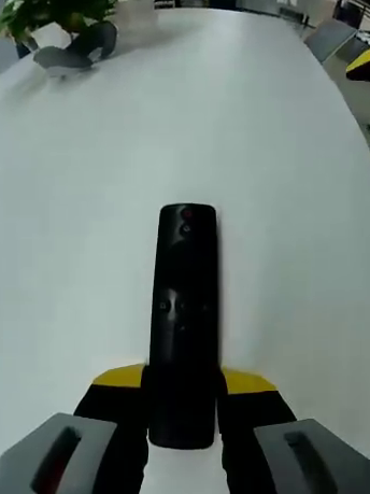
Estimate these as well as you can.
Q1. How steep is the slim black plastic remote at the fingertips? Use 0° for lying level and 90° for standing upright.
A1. 1°.

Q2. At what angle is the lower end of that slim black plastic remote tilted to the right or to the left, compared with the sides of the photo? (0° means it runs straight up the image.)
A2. 2° left.

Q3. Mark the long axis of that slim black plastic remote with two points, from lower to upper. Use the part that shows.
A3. (179, 448) and (188, 204)

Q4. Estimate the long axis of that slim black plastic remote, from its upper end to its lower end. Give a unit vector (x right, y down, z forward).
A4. [-0.04, 0.91, -0.40]

